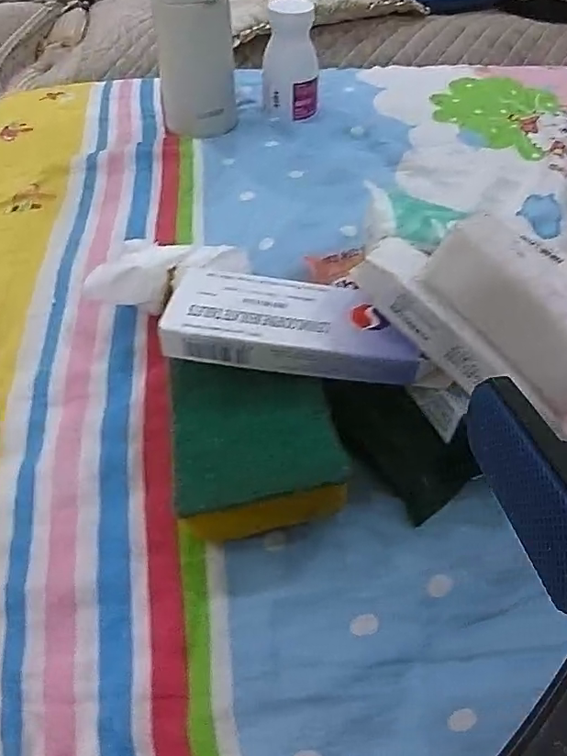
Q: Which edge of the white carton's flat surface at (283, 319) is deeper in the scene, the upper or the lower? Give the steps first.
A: Normal (right, down, forward): (0.01, -0.65, -0.76)
Result: Upper.
